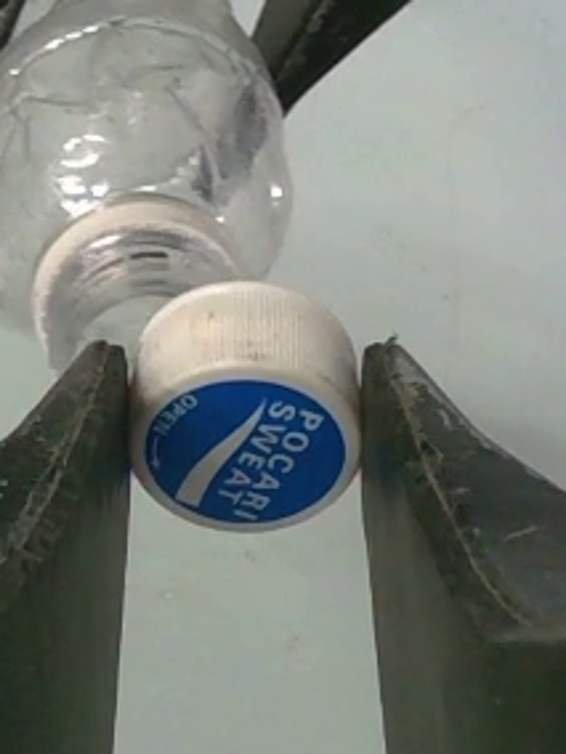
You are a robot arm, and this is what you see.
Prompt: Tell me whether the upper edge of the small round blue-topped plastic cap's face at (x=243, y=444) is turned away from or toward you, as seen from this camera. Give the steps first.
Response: Normal (right, down, forward): [0.01, 0.55, -0.84]
Result: Toward

